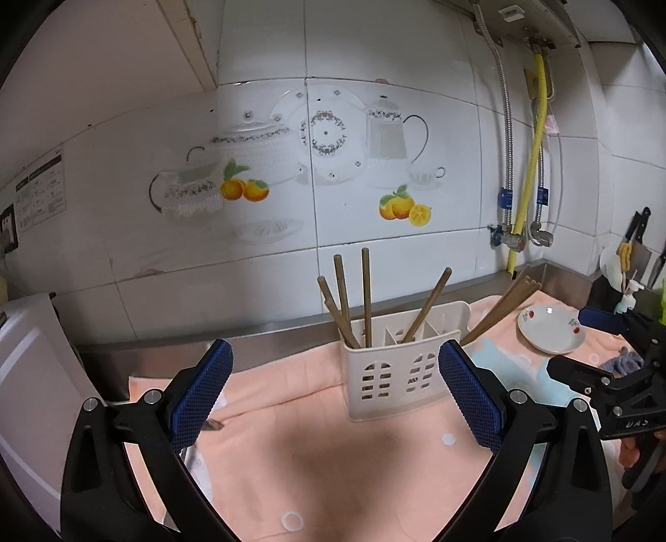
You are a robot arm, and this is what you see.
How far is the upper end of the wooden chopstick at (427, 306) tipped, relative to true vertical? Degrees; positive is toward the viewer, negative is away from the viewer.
-6
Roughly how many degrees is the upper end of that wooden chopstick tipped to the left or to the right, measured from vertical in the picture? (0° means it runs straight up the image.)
right by 31°
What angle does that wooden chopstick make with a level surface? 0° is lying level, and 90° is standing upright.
67°
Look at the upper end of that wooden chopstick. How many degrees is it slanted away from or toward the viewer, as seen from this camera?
toward by 22°
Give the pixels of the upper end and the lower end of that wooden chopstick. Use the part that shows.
(449, 267) and (403, 344)
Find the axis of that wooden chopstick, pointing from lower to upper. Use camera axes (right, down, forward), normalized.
[0.34, -0.85, -0.41]
